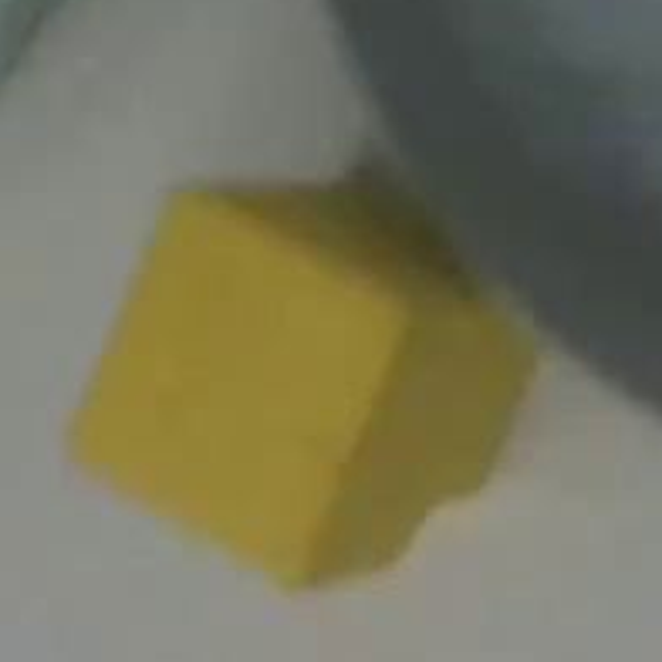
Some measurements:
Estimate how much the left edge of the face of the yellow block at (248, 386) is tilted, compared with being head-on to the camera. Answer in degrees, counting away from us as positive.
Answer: 32
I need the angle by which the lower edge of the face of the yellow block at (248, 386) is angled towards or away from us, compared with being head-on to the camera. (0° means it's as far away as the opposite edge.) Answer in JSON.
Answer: {"direction": "away", "degrees": 3}
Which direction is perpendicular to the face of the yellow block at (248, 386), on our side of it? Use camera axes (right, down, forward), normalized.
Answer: [-0.51, 0.03, -0.86]
